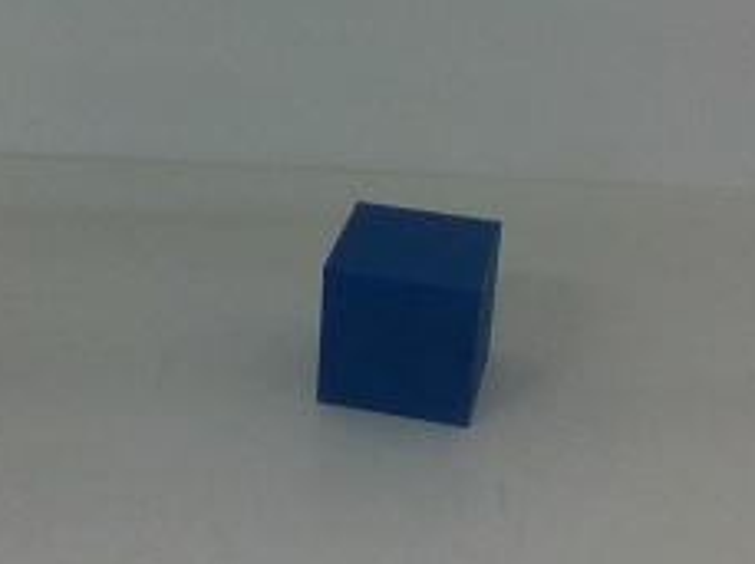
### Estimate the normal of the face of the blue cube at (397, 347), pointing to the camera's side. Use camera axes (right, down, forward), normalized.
x=-0.18, y=0.54, z=-0.83

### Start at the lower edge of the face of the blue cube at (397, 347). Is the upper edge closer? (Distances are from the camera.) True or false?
True

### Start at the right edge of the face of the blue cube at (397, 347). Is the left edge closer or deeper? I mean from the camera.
Deeper

